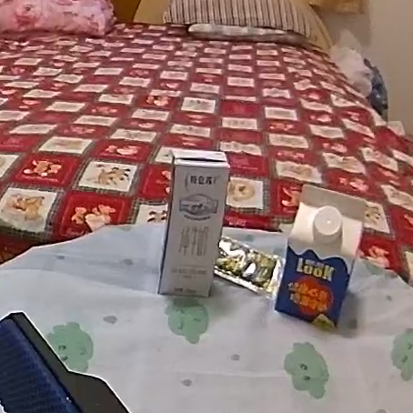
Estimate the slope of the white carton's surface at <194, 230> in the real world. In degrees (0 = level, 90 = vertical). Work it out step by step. Normal (right, down, forward): [0.12, 0.39, -0.91]
Up: [0.12, -0.92, -0.38]
Result: 90 degrees
